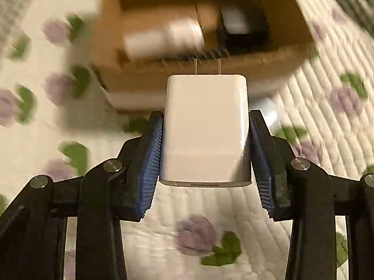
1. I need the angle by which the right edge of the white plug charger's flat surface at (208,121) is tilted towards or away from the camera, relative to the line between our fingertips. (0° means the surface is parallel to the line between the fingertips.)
3° towards the camera.
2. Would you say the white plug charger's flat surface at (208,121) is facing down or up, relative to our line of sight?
Up.
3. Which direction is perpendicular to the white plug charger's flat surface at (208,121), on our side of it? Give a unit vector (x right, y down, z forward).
x=-0.11, y=-0.28, z=-0.95
